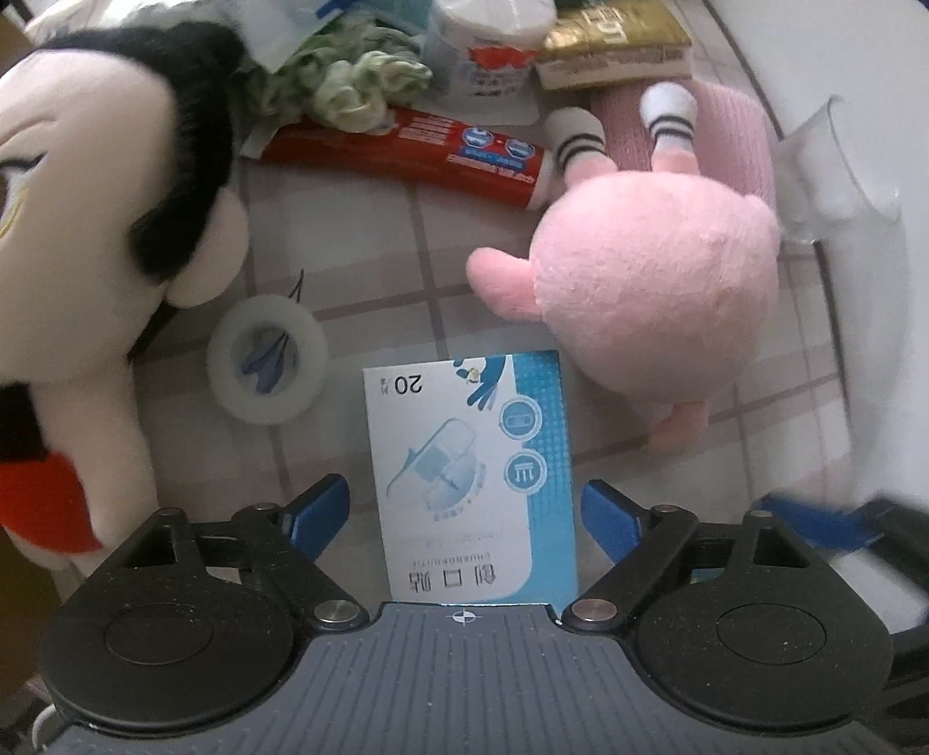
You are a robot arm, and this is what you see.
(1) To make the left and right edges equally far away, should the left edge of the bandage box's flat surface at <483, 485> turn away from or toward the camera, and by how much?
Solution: Turn it away from the camera by 3 deg
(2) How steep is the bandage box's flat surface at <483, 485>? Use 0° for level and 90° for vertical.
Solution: 11 deg
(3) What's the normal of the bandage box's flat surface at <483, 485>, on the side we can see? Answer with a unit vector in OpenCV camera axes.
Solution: [0.01, -0.18, -0.98]
